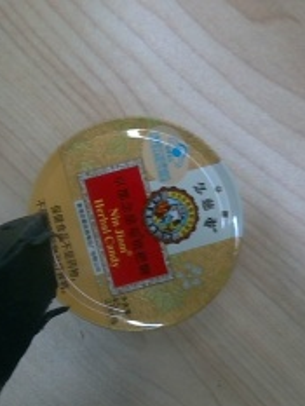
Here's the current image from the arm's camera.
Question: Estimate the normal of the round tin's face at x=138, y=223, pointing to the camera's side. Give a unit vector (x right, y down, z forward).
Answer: (-0.06, 0.01, -1.00)

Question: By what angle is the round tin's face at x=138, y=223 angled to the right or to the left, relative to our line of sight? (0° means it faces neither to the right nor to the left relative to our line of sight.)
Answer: Left by 6 degrees

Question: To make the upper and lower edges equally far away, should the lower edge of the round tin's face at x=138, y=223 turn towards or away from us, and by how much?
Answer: Turn it towards us by 4 degrees

